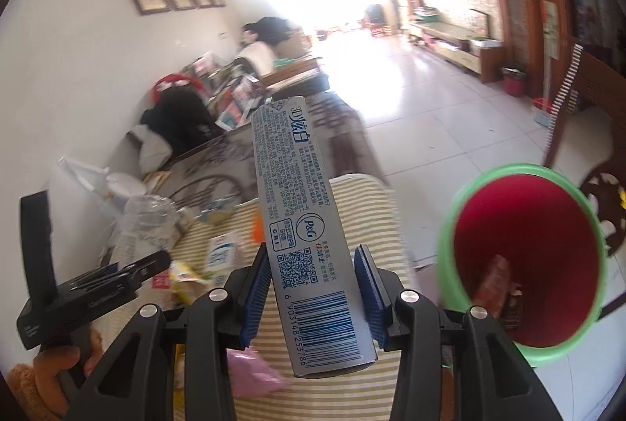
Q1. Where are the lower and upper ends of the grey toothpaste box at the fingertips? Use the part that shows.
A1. column 337, row 375 and column 274, row 101

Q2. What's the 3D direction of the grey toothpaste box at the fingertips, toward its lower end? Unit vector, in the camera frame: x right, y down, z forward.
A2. [0.23, 0.88, -0.42]

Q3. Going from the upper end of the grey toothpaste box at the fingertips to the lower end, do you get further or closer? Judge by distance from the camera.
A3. Closer

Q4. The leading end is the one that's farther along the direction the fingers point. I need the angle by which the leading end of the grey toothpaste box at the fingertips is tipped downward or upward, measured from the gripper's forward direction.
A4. Up by 45 deg

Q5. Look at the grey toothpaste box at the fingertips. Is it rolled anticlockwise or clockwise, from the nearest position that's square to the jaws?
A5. Anticlockwise

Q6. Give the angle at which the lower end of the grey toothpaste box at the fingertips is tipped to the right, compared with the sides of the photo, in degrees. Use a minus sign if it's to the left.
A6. 13

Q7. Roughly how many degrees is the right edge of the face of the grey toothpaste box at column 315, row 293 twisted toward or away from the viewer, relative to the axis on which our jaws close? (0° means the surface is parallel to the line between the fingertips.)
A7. Toward by 8 deg

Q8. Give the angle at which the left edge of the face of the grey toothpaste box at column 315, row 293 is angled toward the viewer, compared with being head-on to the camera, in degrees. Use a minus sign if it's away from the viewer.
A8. -7

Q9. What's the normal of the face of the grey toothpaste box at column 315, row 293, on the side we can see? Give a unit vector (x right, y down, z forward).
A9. [-0.14, -0.45, -0.88]

